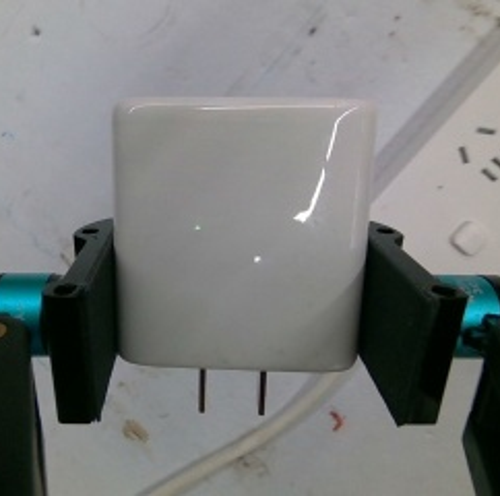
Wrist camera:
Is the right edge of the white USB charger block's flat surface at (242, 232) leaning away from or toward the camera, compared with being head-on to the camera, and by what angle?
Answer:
away by 3°
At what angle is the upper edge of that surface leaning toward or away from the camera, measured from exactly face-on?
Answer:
toward by 9°
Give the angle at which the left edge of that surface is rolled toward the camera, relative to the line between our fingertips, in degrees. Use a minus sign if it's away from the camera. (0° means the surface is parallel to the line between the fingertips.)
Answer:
-3
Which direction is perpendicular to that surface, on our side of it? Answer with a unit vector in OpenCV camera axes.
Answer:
x=0.07, y=0.19, z=-0.98
